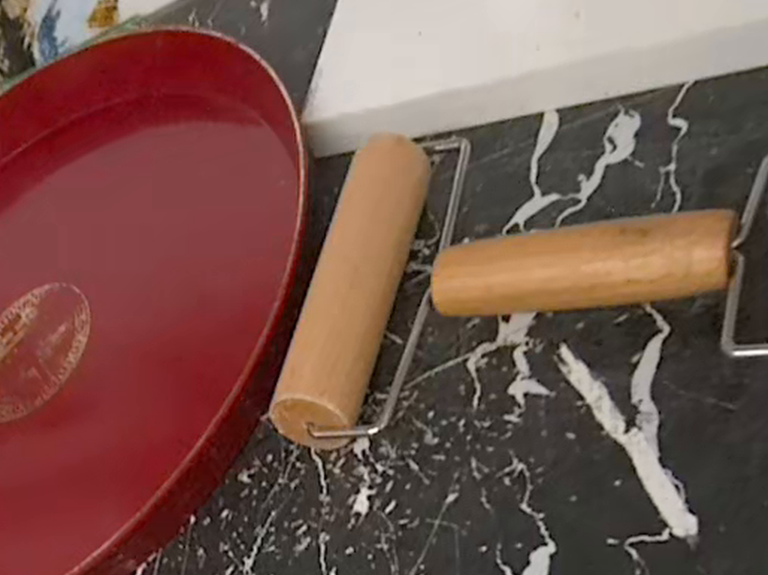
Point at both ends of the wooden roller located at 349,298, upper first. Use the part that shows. 398,135 and 304,446
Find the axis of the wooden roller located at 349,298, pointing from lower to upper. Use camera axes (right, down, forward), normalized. [0.24, -0.78, 0.58]
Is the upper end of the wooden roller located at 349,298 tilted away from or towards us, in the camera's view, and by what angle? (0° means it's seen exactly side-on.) Away from us by 35 degrees
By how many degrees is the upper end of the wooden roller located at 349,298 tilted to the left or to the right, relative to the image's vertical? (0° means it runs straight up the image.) To the right by 17 degrees
